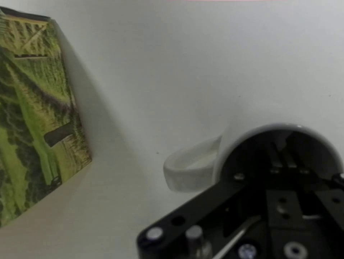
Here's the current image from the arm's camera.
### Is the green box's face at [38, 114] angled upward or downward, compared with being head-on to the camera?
upward

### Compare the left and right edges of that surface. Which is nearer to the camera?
the left edge

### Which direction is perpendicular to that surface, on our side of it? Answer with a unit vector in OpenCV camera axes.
(0.97, -0.09, -0.24)

